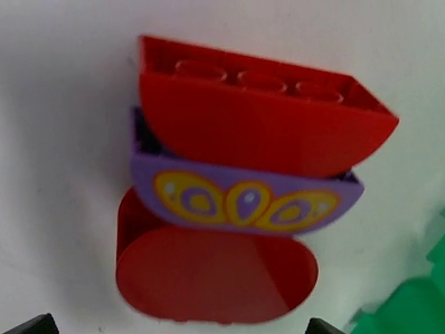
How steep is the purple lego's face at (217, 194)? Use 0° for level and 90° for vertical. 3°
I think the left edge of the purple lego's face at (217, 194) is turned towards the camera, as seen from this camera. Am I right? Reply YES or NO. YES
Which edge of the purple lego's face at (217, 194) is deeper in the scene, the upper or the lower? lower
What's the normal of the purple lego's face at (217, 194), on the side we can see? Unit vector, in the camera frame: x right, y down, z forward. x=0.13, y=0.51, z=-0.85
